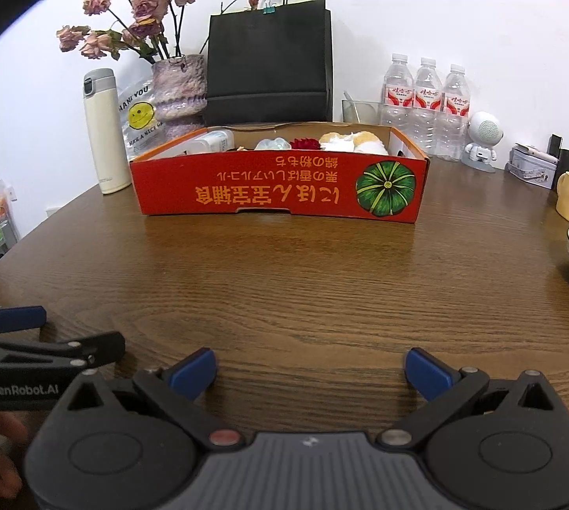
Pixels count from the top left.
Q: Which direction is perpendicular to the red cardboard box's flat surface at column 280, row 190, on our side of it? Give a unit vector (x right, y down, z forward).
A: (-0.18, 0.58, -0.80)
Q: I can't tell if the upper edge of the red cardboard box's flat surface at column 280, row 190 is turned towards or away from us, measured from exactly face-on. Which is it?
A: towards
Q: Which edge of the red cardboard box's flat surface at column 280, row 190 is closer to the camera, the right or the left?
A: right
